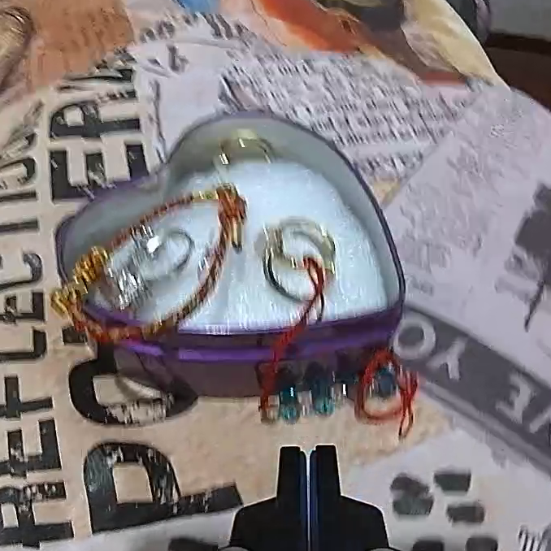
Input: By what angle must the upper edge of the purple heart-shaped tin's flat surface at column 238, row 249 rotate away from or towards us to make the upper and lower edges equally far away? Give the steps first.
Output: Normal (right, down, forward): x=0.15, y=-0.62, z=-0.77
Result: Turn it towards us by 42 degrees
